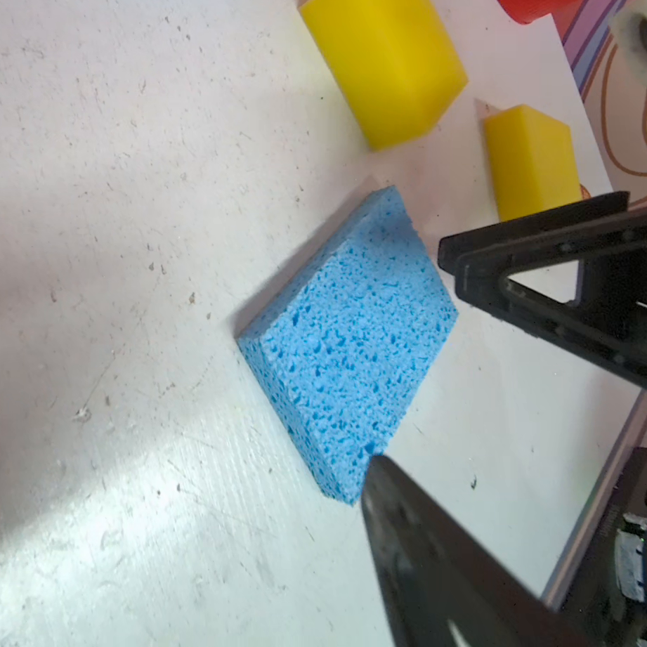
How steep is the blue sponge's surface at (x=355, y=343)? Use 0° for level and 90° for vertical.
1°
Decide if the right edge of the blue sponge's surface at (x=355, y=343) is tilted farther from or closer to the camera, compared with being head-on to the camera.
Farther from the camera
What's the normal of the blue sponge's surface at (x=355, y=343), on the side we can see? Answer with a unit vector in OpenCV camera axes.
x=0.75, y=-0.06, z=-0.66
